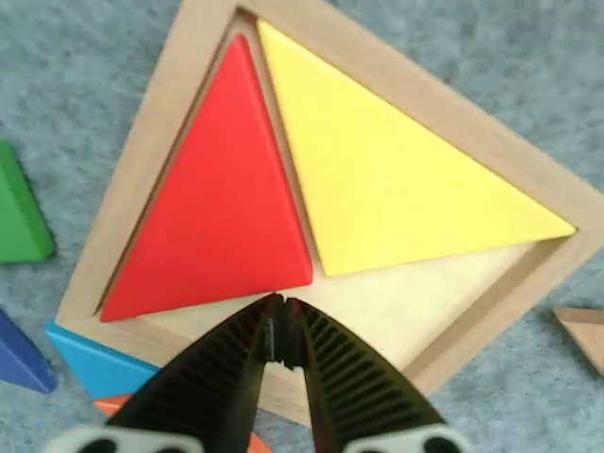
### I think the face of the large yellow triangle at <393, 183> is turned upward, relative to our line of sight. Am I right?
No.

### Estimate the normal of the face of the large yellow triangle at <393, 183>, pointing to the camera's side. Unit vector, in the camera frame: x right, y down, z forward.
x=-0.05, y=0.48, z=-0.88

